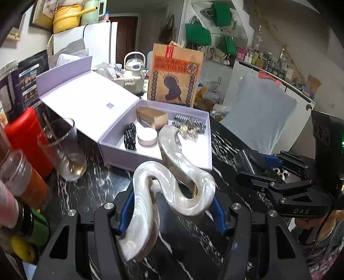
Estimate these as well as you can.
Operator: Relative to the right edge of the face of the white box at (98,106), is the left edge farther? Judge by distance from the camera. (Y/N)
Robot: N
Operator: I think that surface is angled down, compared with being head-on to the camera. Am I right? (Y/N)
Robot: N
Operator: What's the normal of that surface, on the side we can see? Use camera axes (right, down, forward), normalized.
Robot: [0.54, -0.57, -0.62]
